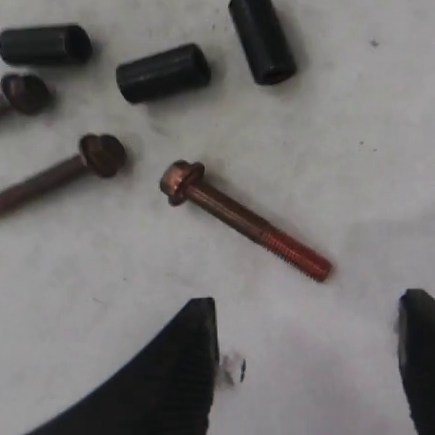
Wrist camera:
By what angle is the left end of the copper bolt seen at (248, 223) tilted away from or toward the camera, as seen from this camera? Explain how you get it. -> Ends: left (166, 170); right (328, 275)
Axis, right to left (right, down, forward): x=-0.81, y=-0.54, z=0.25
Result: away by 11°
